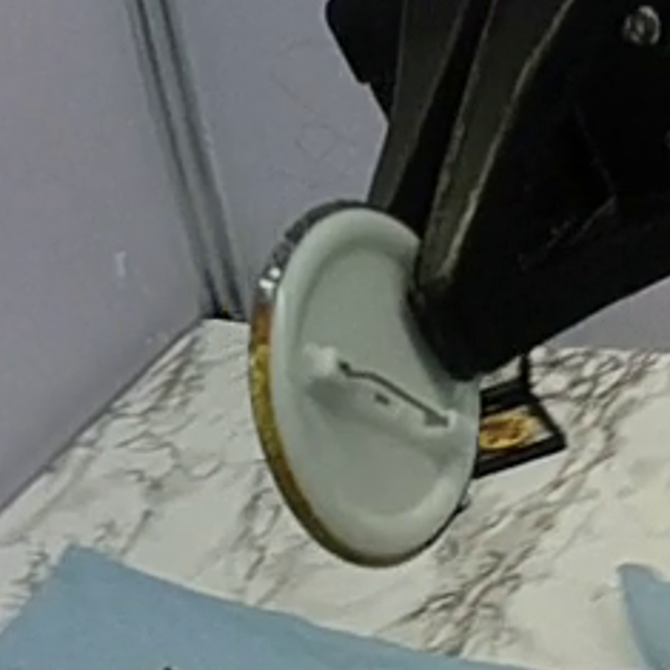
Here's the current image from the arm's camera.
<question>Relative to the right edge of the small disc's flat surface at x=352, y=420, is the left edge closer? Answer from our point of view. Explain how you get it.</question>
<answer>Normal (right, down, forward): [0.74, -0.13, -0.66]
Result: yep</answer>
